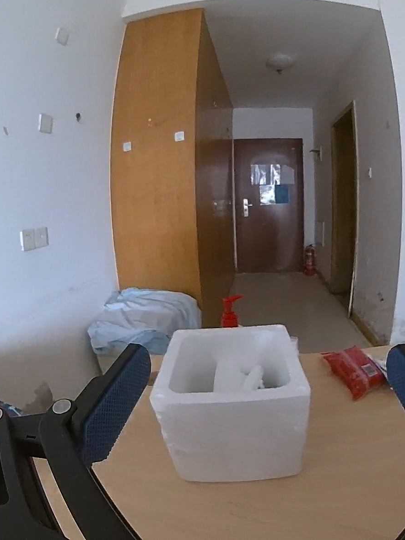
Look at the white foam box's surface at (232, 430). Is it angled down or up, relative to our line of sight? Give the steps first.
Normal (right, down, forward): [-0.11, 0.24, -0.96]
Result: Down.
